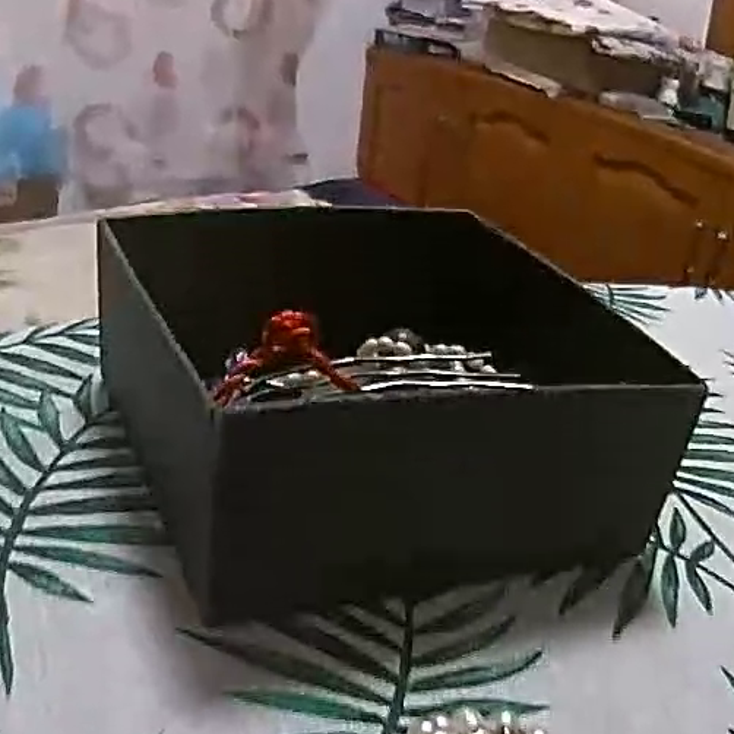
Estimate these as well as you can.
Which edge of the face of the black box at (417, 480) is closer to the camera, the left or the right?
left
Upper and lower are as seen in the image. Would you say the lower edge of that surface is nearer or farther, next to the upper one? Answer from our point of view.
farther
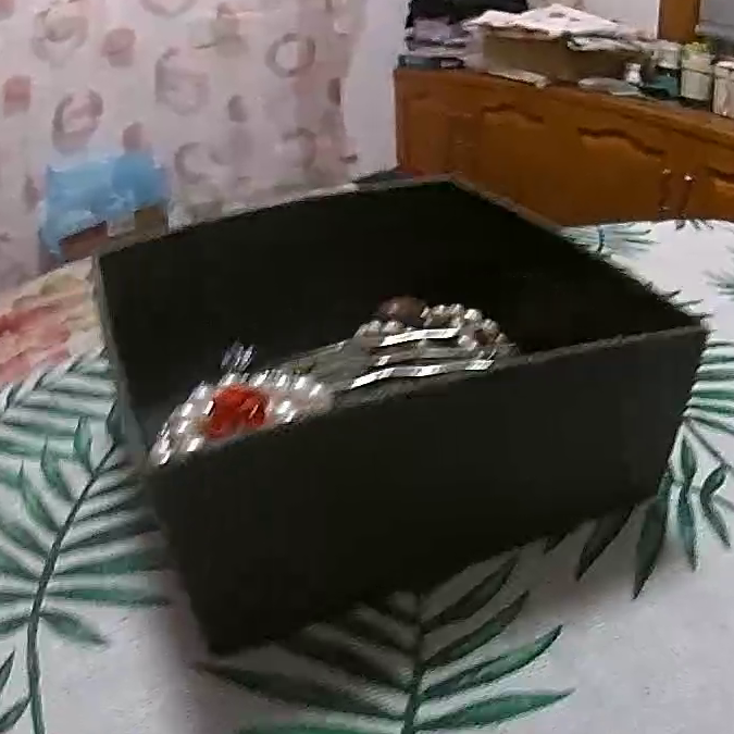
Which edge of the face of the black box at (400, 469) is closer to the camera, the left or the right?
left
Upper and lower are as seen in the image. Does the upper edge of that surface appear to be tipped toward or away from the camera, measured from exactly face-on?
toward
